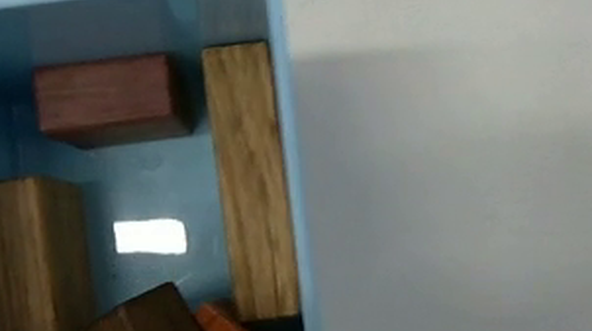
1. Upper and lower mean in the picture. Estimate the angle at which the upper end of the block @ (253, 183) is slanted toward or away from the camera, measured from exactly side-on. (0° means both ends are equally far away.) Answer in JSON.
{"direction": "away", "degrees": 5}
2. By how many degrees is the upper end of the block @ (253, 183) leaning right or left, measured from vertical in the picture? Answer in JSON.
{"direction": "left", "degrees": 8}
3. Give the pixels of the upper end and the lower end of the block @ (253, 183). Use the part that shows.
(235, 45) and (272, 317)
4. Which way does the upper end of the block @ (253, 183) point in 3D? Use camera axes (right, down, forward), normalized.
x=-0.13, y=-0.99, z=0.09
